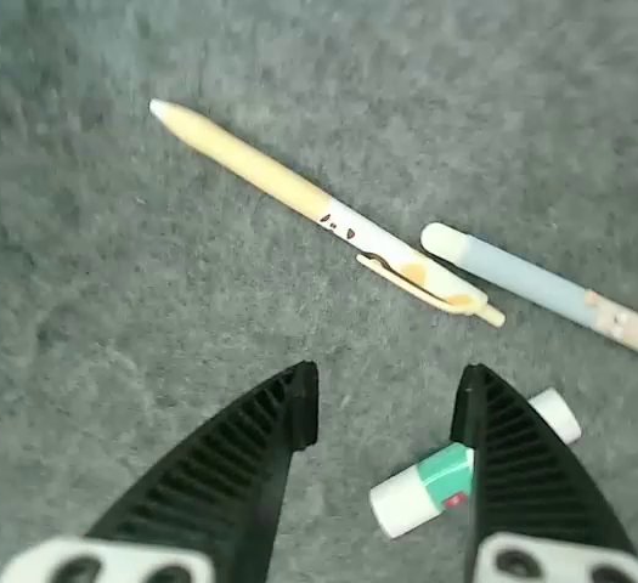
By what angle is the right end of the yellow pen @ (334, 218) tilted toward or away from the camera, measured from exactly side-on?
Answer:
2° away.
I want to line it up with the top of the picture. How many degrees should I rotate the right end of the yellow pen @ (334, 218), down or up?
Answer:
Turn it 34° up.
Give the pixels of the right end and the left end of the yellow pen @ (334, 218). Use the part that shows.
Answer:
(500, 328) and (152, 97)
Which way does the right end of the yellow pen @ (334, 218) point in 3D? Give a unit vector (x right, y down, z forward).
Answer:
(0.84, 0.54, 0.07)
